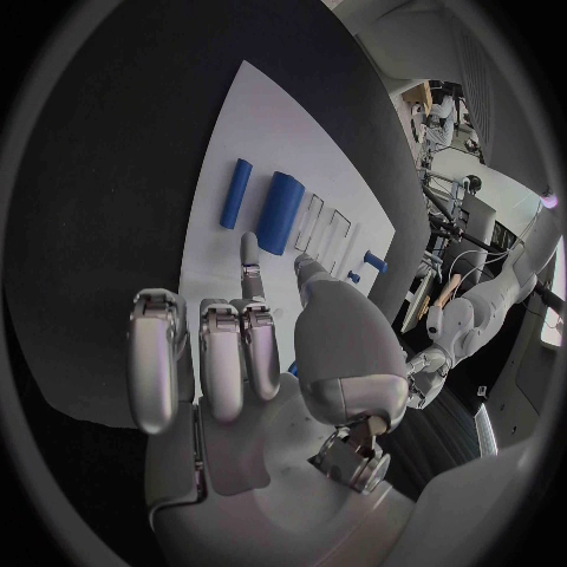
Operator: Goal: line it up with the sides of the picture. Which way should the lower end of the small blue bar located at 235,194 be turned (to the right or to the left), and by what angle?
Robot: Turn it to the right by 17°
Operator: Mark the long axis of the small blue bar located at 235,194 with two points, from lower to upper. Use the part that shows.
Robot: 226,228 and 245,161
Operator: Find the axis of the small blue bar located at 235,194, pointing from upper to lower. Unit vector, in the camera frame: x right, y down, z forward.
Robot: x=-0.40, y=0.86, z=0.32
